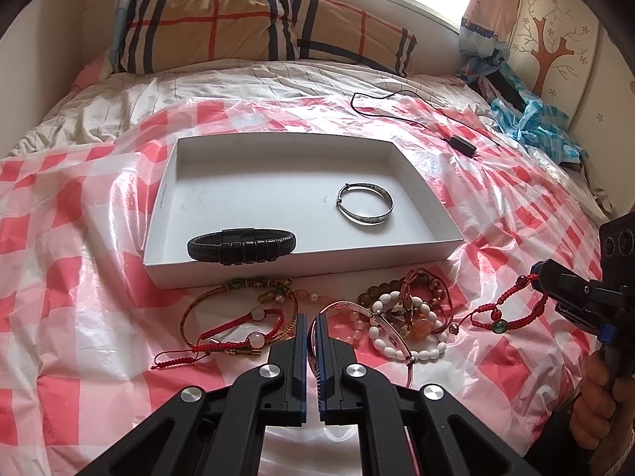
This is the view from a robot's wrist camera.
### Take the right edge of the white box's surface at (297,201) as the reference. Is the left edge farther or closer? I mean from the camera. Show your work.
Normal (right, down, forward): x=0.20, y=-0.62, z=-0.76
Result: closer

